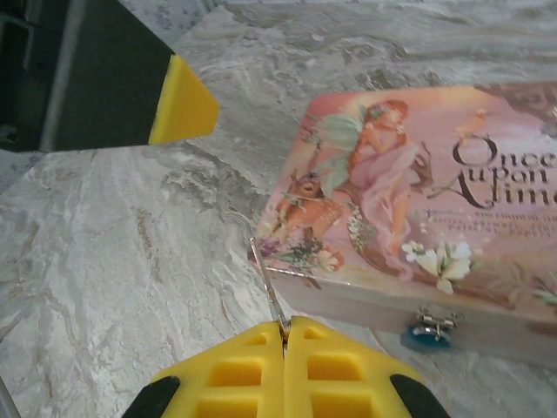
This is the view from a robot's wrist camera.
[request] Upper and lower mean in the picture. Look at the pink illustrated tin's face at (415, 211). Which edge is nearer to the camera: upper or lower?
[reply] Lower
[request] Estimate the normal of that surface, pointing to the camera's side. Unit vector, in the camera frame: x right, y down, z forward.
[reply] [-0.31, -0.57, -0.76]
